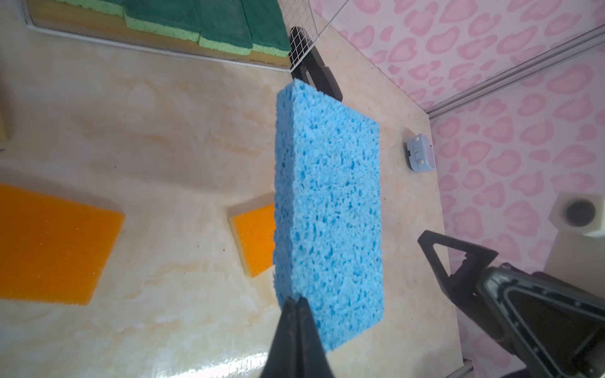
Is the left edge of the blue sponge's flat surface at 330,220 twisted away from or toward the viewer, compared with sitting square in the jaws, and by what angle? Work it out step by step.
Normal (right, down, forward): [0.62, -0.11, -0.77]
Line between the fingertips: [1.00, 0.00, 0.05]
Result: 36° toward

